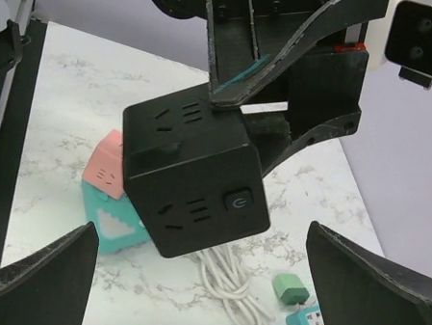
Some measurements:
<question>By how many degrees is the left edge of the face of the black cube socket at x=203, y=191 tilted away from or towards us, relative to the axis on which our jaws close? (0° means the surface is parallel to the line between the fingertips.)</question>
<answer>towards by 8 deg</answer>
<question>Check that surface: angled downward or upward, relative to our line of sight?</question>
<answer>down</answer>
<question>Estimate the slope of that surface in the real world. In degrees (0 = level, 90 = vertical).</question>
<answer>75 deg</answer>
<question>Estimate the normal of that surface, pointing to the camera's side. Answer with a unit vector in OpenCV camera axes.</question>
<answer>(0.17, 0.60, -0.78)</answer>
